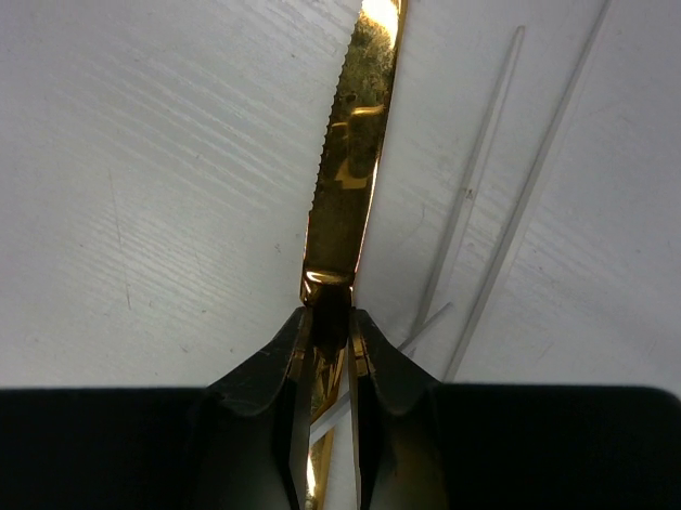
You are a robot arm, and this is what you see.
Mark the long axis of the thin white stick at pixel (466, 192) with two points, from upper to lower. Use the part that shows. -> (523, 26) and (417, 334)
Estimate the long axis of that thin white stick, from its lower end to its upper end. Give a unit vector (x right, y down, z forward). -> [0.26, -0.93, -0.24]
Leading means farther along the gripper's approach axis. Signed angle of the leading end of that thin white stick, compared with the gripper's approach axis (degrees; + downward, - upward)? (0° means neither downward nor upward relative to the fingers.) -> -56
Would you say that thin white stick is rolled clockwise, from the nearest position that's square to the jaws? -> Yes.
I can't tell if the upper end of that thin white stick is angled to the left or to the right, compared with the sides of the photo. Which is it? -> To the right.
